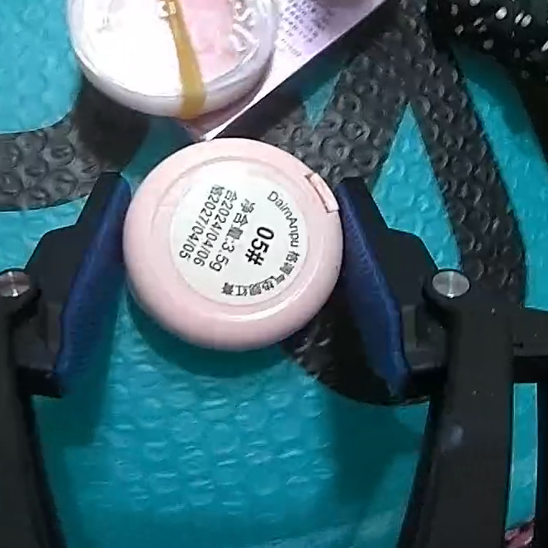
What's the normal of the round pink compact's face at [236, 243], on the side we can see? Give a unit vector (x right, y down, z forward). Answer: [0.15, -0.17, -0.97]
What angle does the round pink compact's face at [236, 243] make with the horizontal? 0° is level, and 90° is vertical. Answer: 1 degree
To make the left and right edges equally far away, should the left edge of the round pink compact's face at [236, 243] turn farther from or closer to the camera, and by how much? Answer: turn it 5 degrees farther from the camera
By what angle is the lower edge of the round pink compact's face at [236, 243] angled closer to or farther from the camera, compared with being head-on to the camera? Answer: 13 degrees closer
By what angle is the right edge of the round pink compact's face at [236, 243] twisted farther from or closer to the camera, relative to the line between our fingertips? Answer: 3 degrees farther
